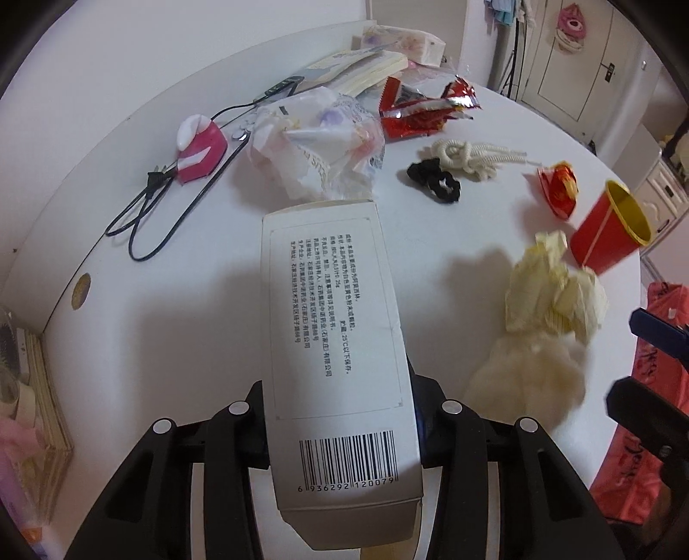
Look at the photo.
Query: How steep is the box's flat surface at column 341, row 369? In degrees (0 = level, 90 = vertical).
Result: 1 degree
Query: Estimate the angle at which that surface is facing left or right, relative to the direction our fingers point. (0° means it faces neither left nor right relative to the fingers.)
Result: 6 degrees left
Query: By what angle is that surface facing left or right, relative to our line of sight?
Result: 4 degrees left
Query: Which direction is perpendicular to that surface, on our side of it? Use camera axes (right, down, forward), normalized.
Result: (-0.07, -0.42, -0.90)
